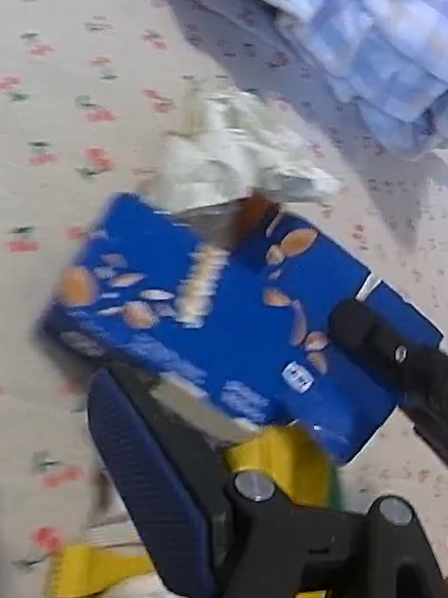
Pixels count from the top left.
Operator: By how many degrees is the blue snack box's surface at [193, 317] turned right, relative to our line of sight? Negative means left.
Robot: 28
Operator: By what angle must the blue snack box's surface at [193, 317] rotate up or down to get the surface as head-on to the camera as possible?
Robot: turn it 24° down
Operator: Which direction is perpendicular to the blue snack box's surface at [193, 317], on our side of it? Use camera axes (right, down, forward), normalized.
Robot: x=0.47, y=-0.40, z=-0.79
